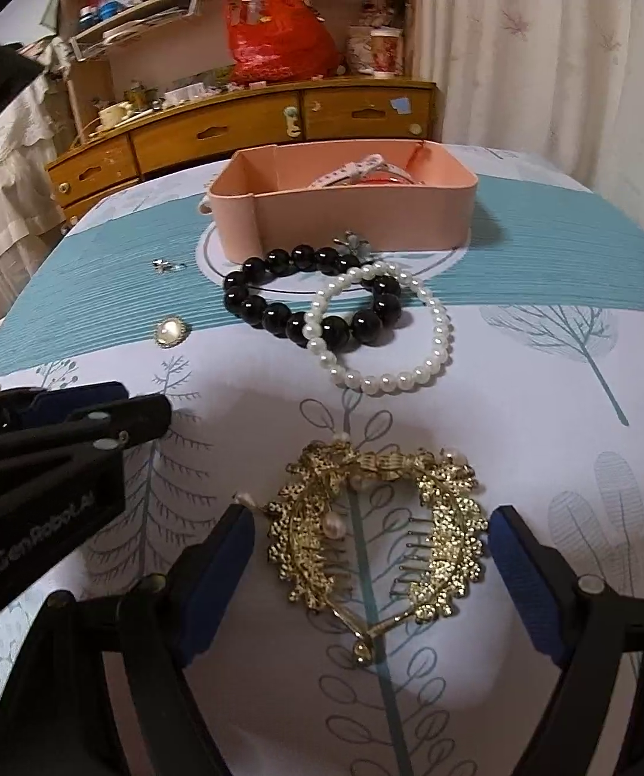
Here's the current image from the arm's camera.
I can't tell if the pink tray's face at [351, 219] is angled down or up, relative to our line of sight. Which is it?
down

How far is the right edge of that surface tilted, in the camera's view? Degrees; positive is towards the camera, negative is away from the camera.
-5

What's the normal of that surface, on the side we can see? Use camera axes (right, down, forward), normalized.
[0.05, 0.79, -0.61]

